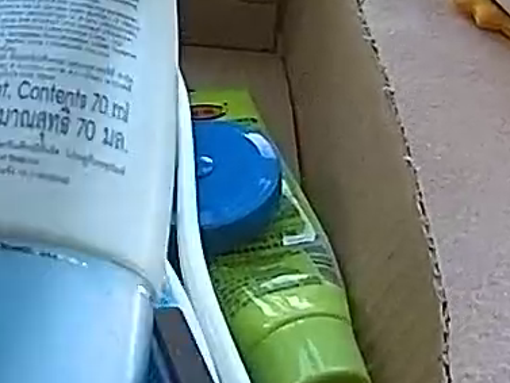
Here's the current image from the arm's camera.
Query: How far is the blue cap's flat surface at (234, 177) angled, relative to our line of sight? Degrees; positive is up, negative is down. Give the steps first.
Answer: Normal (right, down, forward): x=0.20, y=-0.65, z=-0.73
Result: 42
